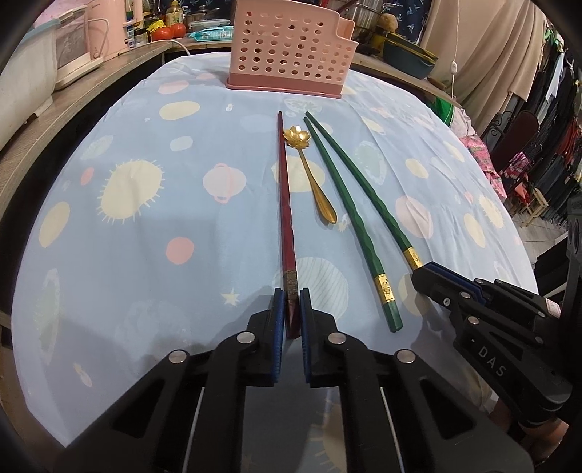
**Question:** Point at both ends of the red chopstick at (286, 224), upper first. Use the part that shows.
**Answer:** (279, 111) and (294, 338)

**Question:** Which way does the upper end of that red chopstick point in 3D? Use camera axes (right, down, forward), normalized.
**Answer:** [-0.06, -0.85, 0.52]

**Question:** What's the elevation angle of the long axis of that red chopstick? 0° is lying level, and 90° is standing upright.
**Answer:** 0°

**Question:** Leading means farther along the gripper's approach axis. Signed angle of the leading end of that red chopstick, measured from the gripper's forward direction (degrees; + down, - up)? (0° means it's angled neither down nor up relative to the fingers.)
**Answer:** -43

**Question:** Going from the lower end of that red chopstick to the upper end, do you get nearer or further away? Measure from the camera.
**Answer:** Further away

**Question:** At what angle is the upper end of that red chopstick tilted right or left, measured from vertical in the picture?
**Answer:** 4° left

